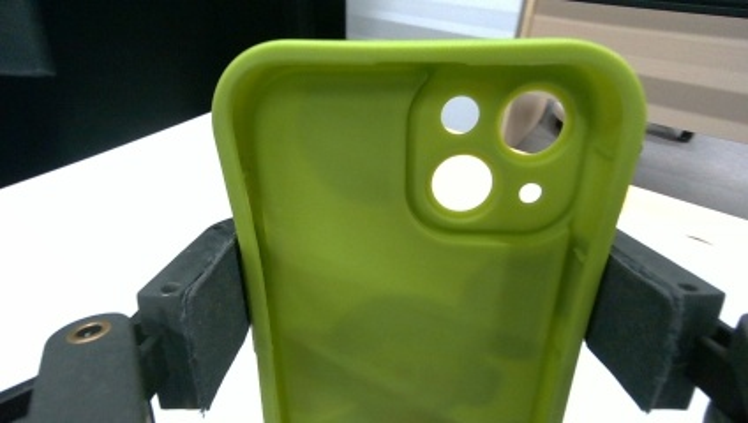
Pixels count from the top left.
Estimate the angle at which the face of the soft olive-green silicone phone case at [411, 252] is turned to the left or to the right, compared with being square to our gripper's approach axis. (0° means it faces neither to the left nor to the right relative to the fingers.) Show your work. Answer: Normal (right, down, forward): [-0.02, 0.32, -0.95]
Fingers: [-0.01, -0.30, 0.96]
Result: Left by 1 deg.
